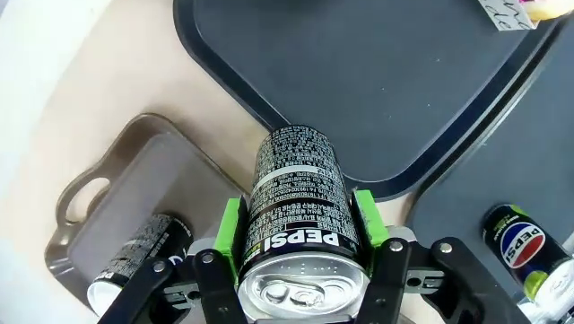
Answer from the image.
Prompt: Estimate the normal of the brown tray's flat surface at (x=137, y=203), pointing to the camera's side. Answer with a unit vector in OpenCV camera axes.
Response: x=-0.03, y=0.36, z=-0.93

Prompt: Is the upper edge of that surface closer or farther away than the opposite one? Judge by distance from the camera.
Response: closer

